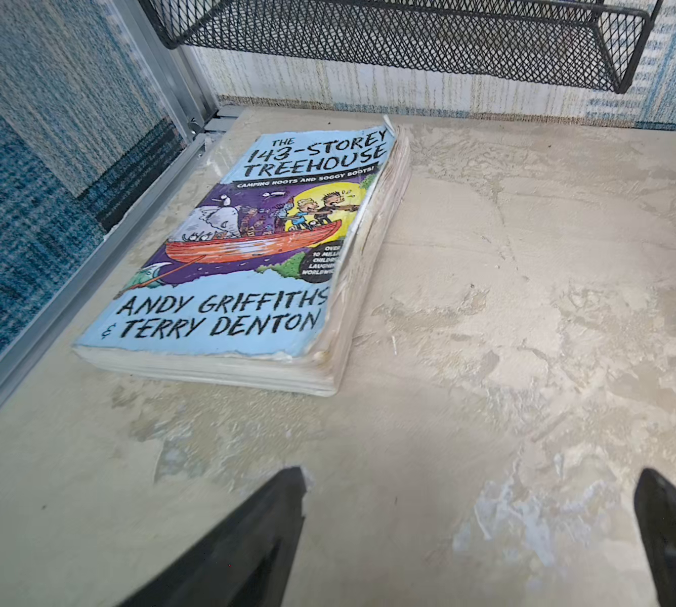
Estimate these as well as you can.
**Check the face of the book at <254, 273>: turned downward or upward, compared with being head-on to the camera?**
up

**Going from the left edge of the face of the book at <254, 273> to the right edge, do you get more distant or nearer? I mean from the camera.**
nearer

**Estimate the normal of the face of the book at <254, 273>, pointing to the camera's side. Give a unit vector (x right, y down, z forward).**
[-0.35, -0.63, -0.69]

